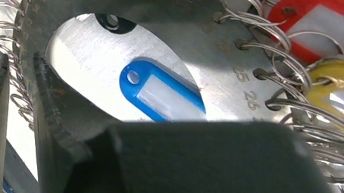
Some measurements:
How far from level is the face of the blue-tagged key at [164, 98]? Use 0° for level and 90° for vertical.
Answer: 15 degrees.
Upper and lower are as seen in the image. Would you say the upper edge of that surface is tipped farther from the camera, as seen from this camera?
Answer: No.
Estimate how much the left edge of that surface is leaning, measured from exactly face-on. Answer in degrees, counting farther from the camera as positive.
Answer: 21
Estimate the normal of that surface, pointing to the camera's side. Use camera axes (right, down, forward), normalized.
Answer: x=-0.32, y=0.27, z=-0.91
